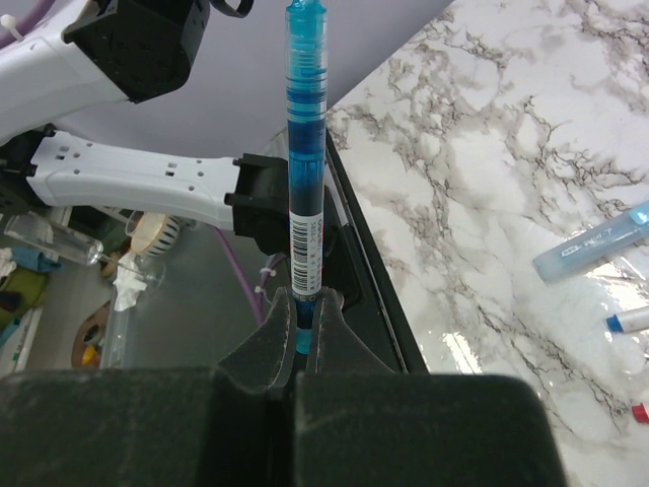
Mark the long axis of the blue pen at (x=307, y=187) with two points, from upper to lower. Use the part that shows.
(x=307, y=0) and (x=306, y=354)
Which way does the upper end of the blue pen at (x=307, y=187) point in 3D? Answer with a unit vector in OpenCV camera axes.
[0.02, -0.84, -0.54]
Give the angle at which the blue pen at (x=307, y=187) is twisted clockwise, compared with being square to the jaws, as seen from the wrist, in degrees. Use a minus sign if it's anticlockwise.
2
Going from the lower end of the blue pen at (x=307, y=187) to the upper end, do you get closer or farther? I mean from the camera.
closer
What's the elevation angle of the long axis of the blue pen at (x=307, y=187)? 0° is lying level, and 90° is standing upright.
45°
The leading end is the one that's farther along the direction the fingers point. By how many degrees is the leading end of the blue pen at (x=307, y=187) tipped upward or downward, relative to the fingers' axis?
upward by 73°
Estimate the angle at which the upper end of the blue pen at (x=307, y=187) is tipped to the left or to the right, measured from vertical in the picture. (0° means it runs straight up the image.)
0°
